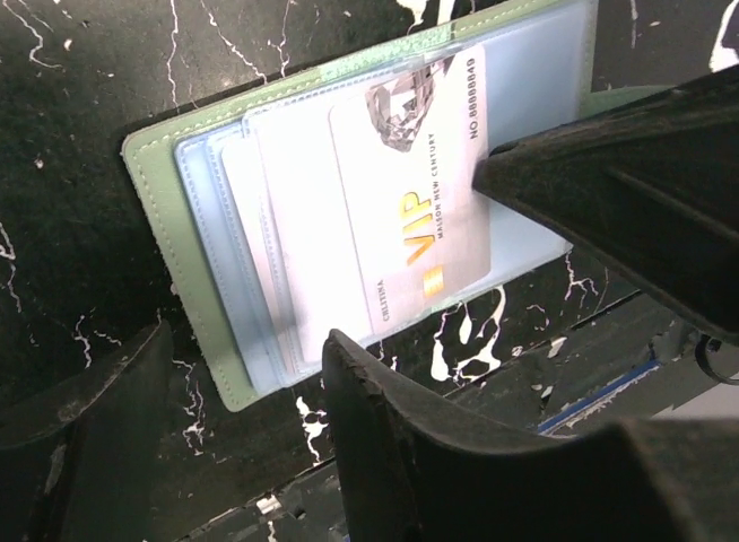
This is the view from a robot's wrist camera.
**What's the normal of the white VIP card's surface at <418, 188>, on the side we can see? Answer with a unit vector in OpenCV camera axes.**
[0.51, 0.41, -0.76]

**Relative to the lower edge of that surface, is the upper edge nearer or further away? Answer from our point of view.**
Nearer.

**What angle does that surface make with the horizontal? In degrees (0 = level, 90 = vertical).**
3 degrees.

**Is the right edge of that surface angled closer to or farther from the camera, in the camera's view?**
Farther.

